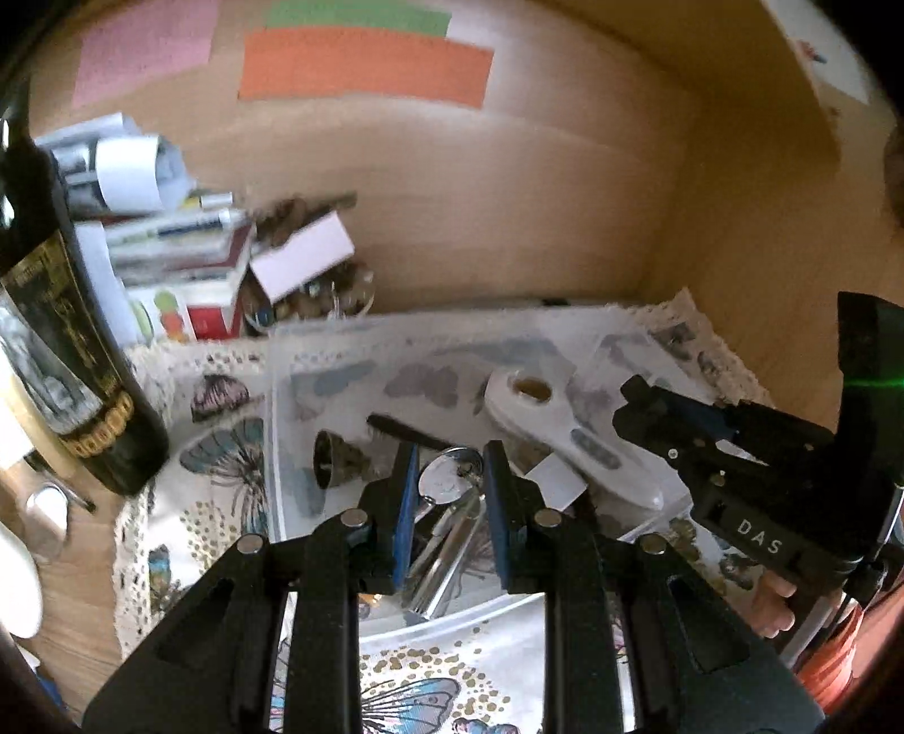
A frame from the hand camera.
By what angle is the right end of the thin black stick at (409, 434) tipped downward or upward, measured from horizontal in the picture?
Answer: 21 degrees downward.
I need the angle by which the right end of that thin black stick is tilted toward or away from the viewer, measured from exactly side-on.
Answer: 19 degrees toward the viewer.
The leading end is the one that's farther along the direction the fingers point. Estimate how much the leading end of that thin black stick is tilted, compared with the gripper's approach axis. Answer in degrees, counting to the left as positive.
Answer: 70
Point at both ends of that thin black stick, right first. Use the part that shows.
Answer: (452, 450) and (367, 417)
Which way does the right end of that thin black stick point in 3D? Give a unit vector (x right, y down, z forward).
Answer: x=0.92, y=0.28, z=-0.27
